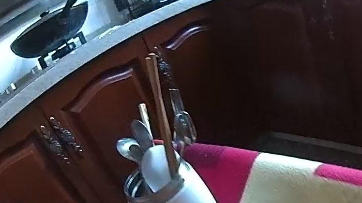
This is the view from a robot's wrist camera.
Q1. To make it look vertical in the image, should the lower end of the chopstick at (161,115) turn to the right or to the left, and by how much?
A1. turn it left by 12°

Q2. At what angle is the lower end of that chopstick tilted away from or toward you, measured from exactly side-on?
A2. away by 14°

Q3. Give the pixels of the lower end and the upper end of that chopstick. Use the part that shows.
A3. (176,176) and (150,54)

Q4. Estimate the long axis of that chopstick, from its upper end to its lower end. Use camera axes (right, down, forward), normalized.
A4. [0.19, 0.96, 0.20]

